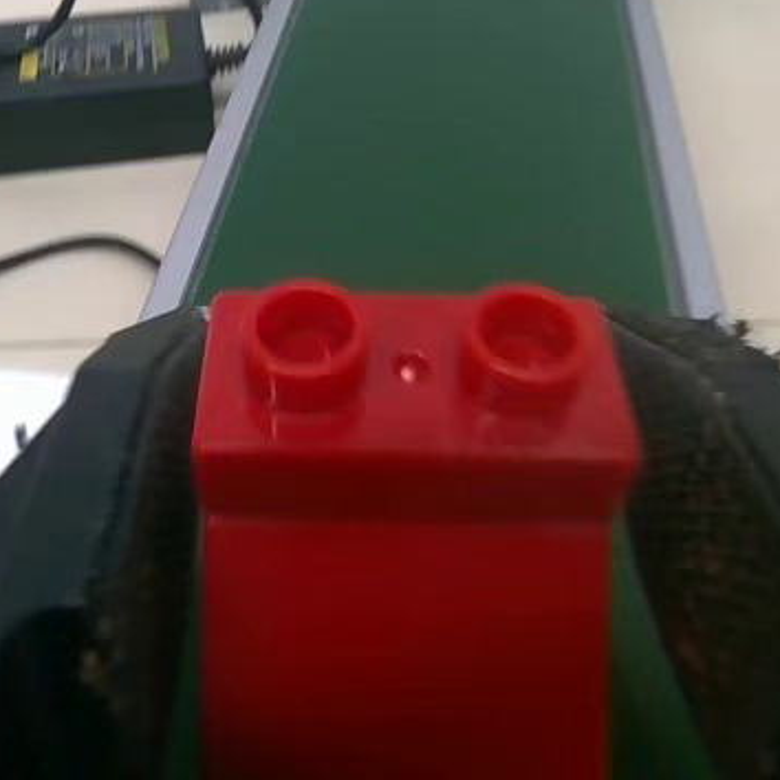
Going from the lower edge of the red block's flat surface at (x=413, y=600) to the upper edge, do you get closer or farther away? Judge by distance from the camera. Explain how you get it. Normal (right, down, forward): (0.03, 0.32, -0.95)
Result: Closer
